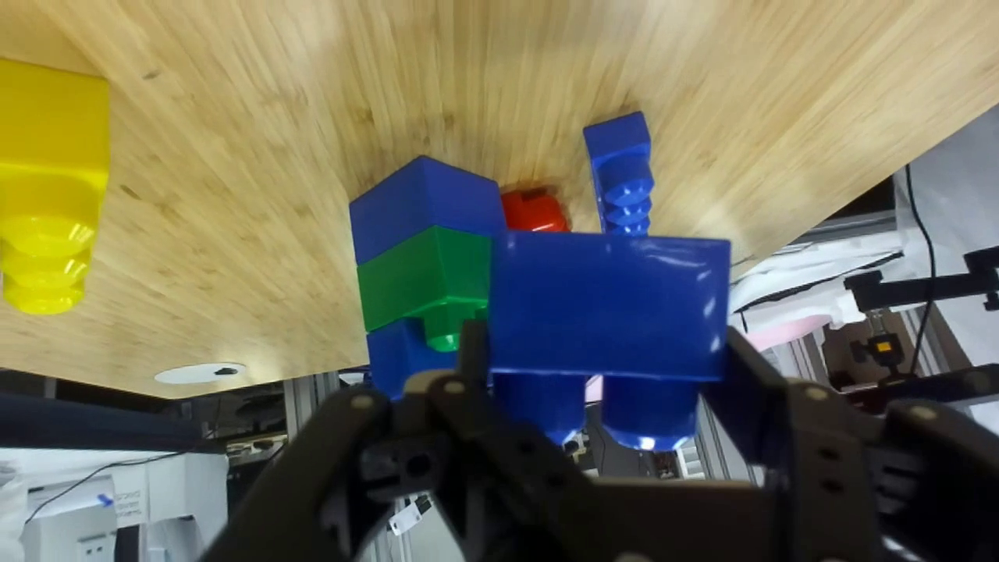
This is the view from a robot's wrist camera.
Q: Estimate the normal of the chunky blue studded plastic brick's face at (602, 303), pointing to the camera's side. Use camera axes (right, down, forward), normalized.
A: (0.00, -0.07, -1.00)
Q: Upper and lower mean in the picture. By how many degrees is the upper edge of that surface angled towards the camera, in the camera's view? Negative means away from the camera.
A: -2
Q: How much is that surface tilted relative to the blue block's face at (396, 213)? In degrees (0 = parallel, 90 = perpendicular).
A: 38 degrees
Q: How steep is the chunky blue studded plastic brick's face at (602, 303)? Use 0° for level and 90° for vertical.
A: 78 degrees
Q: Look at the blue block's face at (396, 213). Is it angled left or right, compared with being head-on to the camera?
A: Left
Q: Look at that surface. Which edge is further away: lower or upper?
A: Upper
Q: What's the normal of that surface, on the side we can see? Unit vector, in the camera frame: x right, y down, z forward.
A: (-0.61, -0.09, -0.79)
